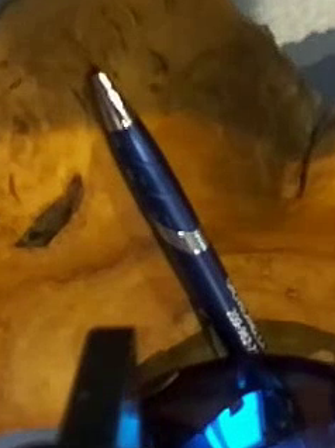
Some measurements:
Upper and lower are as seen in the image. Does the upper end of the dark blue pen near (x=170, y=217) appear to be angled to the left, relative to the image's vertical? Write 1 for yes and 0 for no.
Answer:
1
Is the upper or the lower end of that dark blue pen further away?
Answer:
the lower end
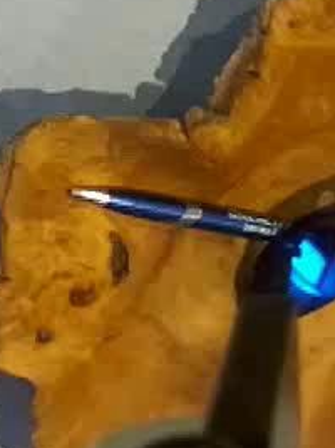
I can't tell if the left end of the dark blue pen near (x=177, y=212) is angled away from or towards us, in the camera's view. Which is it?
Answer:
towards us
